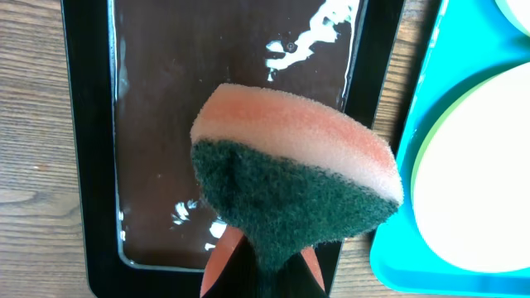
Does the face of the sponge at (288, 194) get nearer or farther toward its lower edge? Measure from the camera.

Farther

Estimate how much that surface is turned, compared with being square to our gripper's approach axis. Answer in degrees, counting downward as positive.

3

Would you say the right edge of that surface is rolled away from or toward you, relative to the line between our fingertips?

Toward

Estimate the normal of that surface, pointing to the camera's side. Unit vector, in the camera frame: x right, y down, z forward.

(-0.18, 0.48, -0.86)

